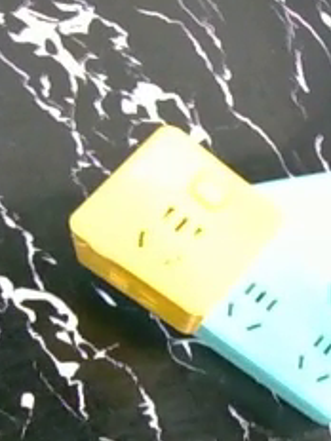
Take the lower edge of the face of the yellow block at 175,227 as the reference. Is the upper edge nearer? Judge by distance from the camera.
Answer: No.
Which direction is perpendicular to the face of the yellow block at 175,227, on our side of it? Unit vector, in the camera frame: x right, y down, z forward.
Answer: x=0.04, y=-0.26, z=-0.97
